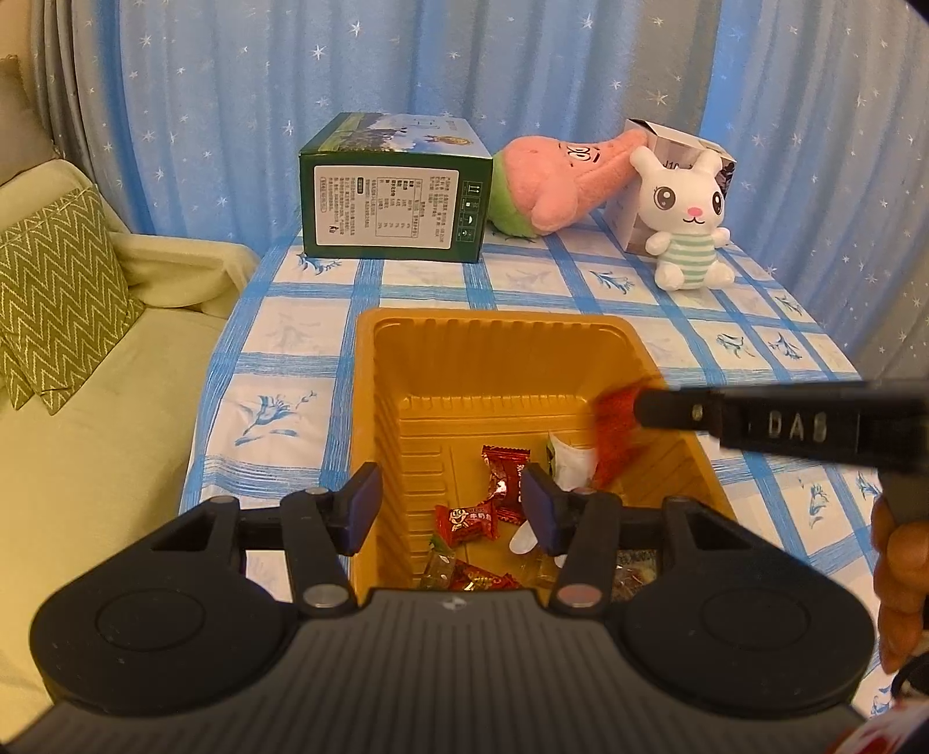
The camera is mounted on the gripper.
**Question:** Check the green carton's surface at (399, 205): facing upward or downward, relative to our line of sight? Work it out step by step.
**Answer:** Normal (right, down, forward): x=0.10, y=0.67, z=-0.74
Result: down

